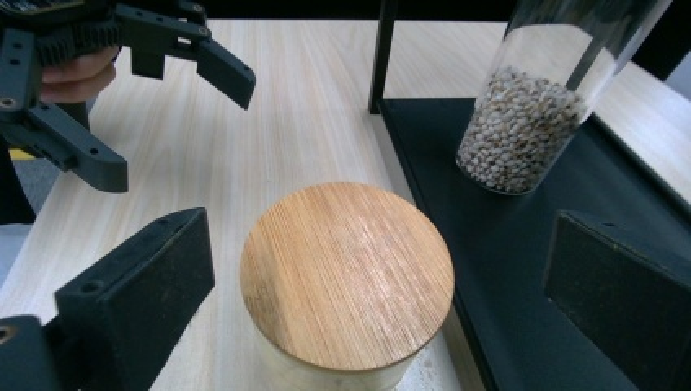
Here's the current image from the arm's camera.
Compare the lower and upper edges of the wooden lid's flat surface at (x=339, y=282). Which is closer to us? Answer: Lower
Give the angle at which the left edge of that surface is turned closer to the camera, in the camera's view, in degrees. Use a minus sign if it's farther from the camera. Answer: 5
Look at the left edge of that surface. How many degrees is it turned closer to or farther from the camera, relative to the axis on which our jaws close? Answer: Closer by 4°
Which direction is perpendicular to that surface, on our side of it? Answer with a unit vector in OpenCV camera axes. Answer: x=0.08, y=-0.67, z=-0.74
